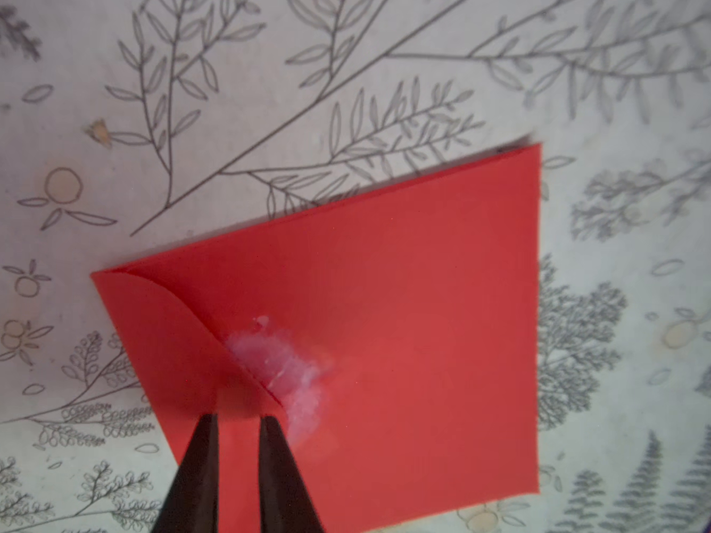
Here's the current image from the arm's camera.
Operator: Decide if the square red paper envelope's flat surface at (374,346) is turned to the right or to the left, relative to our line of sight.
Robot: To the right.
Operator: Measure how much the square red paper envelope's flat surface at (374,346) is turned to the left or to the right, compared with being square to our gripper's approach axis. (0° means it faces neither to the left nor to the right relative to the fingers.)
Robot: 2 degrees to the right.
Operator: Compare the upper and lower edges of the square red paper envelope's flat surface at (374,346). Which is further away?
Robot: The lower edge.
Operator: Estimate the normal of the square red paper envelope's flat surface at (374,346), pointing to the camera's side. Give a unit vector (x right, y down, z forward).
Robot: x=0.30, y=0.42, z=-0.86
